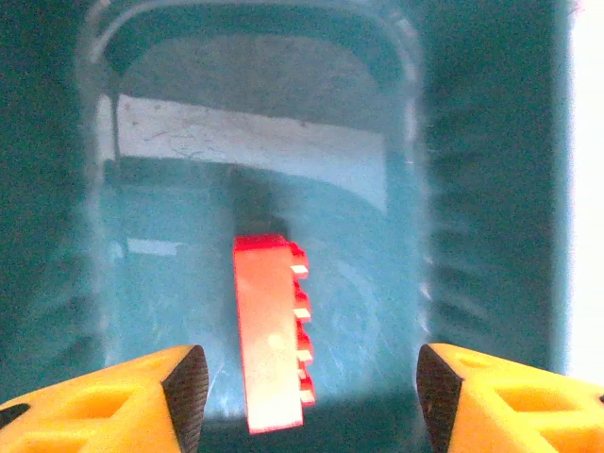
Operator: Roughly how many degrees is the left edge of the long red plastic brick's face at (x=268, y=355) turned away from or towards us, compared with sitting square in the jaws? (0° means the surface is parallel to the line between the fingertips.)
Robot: 11 deg towards us
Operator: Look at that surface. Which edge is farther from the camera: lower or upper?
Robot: the lower edge
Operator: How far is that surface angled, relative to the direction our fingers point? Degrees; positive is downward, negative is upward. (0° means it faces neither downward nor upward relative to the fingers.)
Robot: -20
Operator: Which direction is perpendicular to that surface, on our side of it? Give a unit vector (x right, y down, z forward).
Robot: (0.18, 0.10, -0.98)
